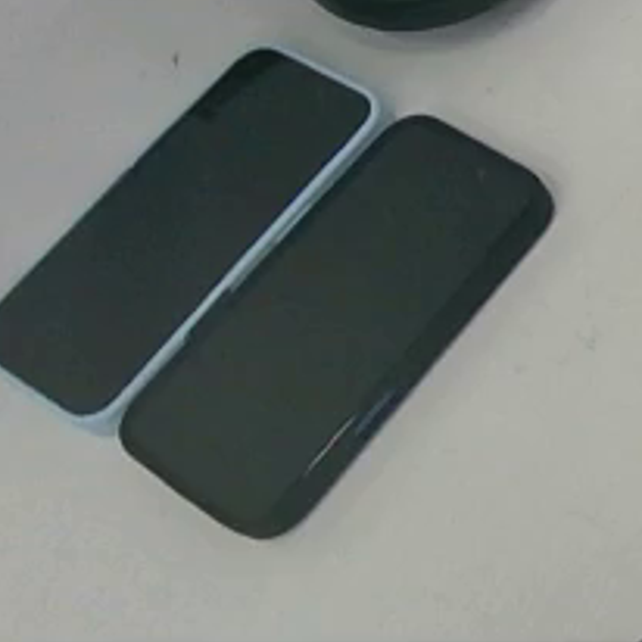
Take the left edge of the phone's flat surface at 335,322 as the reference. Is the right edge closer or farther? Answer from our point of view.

Closer

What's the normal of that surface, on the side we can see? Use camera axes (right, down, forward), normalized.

x=-0.47, y=-0.43, z=-0.77

